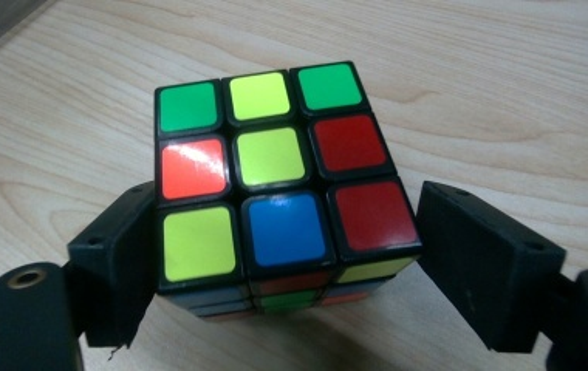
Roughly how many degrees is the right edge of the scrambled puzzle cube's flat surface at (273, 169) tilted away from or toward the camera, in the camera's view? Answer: 0 deg
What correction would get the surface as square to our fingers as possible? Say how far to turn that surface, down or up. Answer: turn it 41 deg down
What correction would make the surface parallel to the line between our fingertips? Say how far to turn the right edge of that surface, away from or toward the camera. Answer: turn it 3 deg away from the camera
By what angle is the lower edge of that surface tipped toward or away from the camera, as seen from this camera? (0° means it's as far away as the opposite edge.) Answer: 26 deg toward the camera
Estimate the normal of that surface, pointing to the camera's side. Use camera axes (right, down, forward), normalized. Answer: x=0.05, y=-0.40, z=-0.92
